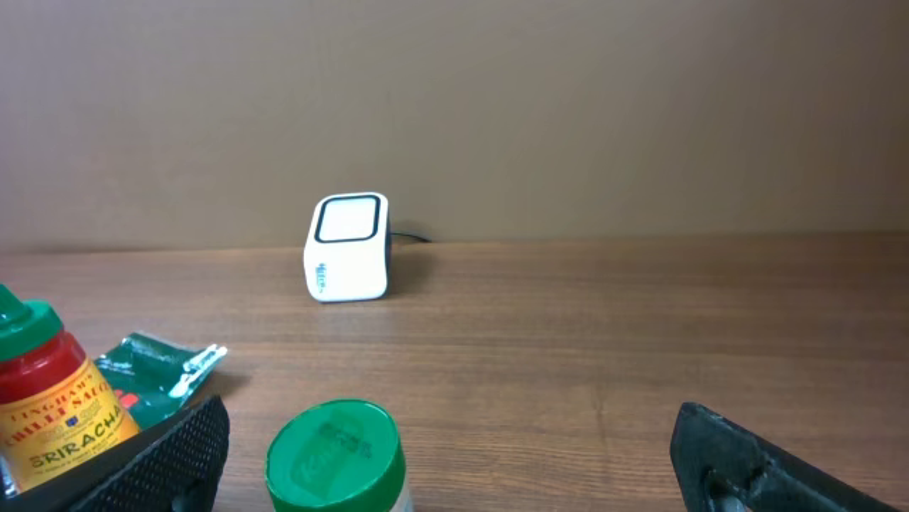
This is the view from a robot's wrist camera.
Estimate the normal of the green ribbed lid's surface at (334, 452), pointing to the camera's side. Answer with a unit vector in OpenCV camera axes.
x=-0.09, y=-0.89, z=-0.45
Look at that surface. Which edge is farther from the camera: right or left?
The left edge
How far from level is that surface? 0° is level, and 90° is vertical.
2°
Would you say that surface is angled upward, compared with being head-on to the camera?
Yes
